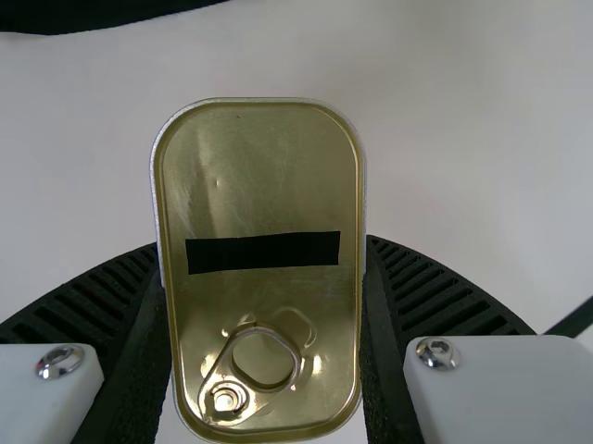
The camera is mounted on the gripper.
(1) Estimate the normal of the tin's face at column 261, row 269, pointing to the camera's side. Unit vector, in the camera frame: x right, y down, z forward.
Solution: x=0.12, y=0.11, z=-0.99
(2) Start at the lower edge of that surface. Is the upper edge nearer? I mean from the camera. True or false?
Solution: True
